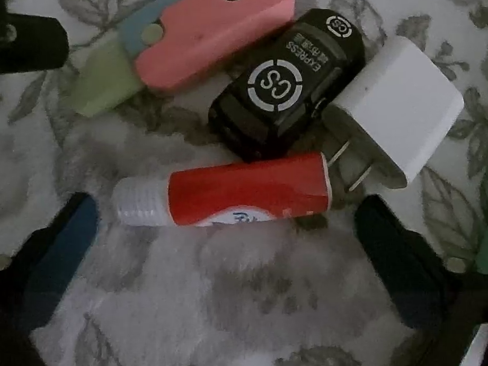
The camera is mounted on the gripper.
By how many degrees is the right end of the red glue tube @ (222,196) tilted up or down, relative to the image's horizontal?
Up by 7°
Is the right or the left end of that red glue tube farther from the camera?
The left end
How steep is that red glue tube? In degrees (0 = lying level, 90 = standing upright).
8°
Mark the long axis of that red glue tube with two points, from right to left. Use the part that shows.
(329,179) and (113,206)
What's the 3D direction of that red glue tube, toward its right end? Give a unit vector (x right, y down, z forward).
[0.98, -0.14, -0.14]
